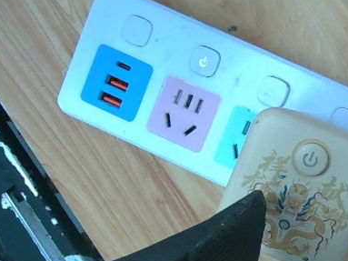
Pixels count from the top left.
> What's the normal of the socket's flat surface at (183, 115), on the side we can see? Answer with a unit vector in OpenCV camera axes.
(-0.48, -0.01, -0.88)
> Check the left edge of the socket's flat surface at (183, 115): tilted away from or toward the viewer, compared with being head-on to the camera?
away
